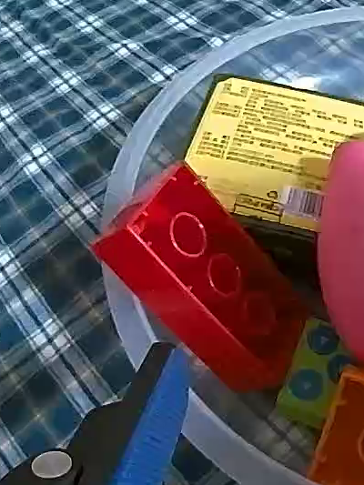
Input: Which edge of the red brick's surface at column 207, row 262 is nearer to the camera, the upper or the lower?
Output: Lower.
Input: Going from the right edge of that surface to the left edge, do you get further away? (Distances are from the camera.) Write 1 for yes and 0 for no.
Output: 0
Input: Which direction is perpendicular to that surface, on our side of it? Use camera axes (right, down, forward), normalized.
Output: [0.49, -0.19, -0.85]
